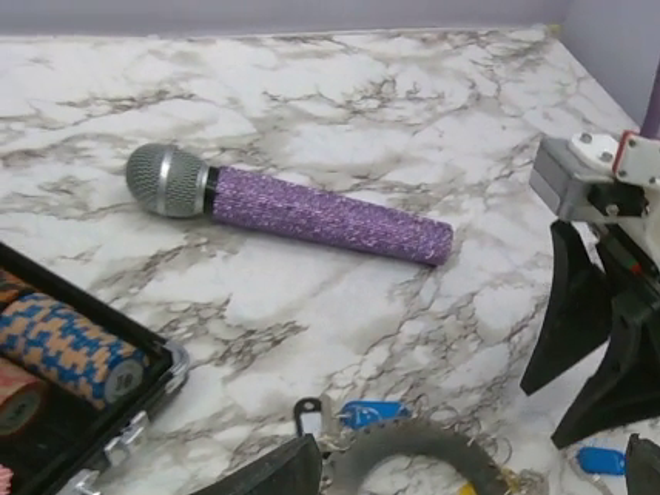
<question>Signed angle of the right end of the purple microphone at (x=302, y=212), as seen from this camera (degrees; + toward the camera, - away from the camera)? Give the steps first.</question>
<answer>Ends: right (x=451, y=248); left (x=126, y=169)
Axis, left to right (right, down, forward): (0.97, 0.20, 0.15)
Result: -6</answer>
